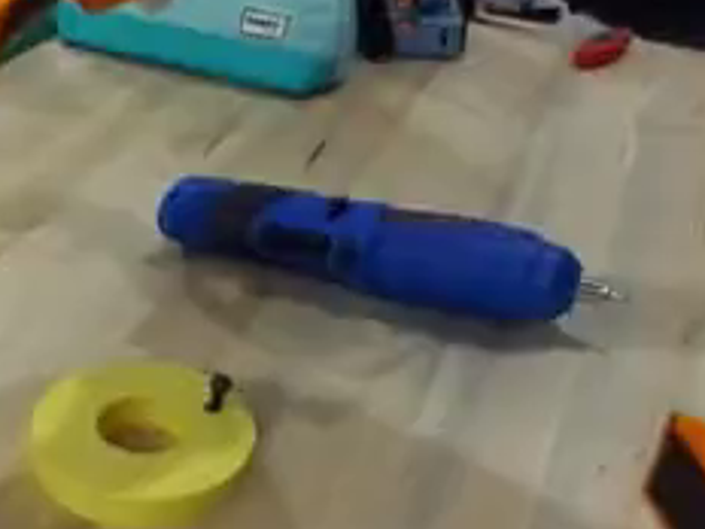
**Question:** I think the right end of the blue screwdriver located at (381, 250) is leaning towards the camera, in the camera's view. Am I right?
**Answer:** Yes

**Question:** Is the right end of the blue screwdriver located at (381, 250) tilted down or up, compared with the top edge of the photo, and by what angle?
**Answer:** 12° down

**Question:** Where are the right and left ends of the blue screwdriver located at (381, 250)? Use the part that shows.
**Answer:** (618, 299) and (160, 204)

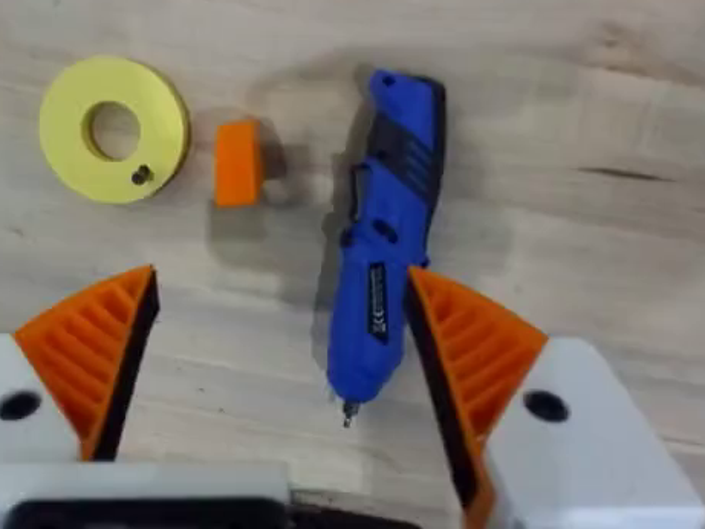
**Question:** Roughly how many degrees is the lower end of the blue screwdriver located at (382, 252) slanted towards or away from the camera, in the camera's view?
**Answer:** 11° away from the camera

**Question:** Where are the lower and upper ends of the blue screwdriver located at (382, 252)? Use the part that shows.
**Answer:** (346, 426) and (419, 74)

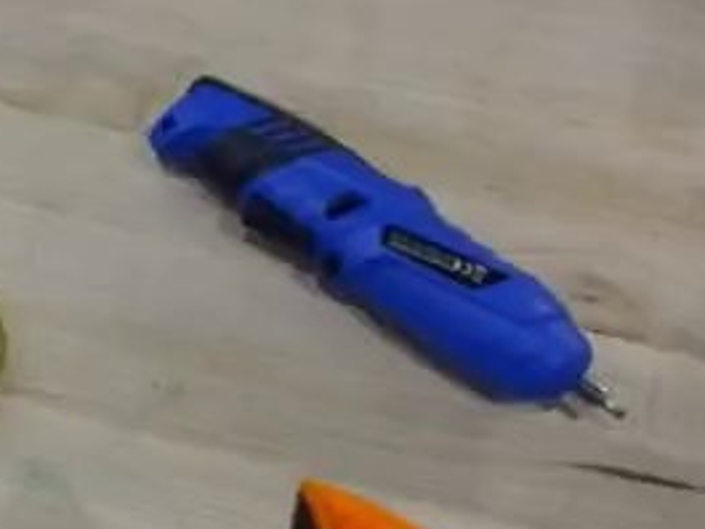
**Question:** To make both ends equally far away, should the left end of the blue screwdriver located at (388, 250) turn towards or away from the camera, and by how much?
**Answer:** Turn it 6° towards the camera

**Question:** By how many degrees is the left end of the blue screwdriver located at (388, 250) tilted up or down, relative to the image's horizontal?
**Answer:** 38° up

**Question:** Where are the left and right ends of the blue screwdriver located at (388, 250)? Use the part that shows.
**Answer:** (179, 88) and (612, 424)

